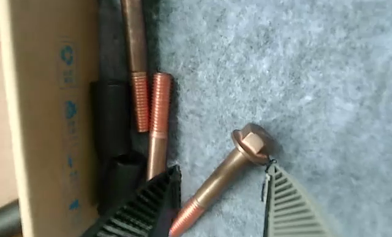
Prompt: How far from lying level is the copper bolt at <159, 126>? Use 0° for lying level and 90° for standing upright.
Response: 2°.

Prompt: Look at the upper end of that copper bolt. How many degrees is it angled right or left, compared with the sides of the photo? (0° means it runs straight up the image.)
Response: 3° right.

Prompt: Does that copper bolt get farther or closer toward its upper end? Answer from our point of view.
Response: Closer.

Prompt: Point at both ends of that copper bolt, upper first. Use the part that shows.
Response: <161, 72> and <156, 180>

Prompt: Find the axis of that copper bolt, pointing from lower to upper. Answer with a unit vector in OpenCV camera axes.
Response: x=0.08, y=-0.98, z=-0.18

